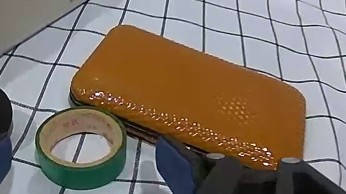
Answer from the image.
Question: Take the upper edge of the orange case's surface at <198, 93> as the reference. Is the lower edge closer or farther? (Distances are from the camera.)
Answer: Closer.

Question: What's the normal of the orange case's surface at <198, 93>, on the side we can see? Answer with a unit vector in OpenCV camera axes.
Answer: x=0.21, y=-0.63, z=-0.75

